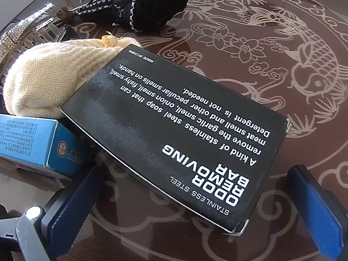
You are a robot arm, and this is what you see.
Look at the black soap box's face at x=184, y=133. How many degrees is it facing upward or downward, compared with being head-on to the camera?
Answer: Up by 27 degrees.
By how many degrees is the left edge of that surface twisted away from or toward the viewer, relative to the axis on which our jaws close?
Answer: 0 degrees.
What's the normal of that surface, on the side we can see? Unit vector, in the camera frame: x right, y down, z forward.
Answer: (-0.07, -0.47, -0.88)
